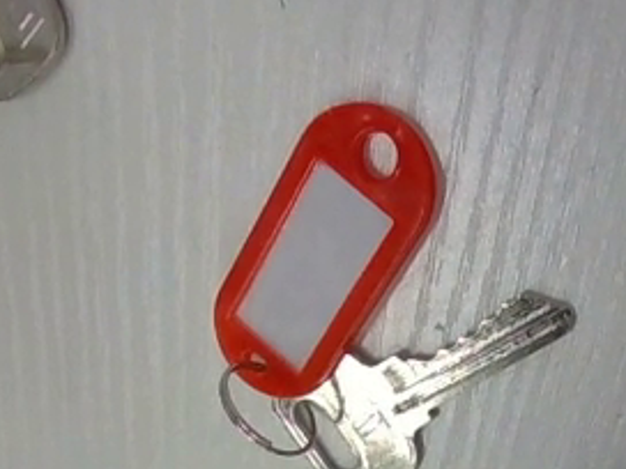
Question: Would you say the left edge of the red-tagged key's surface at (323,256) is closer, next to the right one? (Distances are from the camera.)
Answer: no

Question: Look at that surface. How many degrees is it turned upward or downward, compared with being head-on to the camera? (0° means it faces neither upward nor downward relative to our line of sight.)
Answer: 9° downward

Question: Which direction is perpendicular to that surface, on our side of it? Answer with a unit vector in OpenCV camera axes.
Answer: [-0.48, 0.12, -0.87]

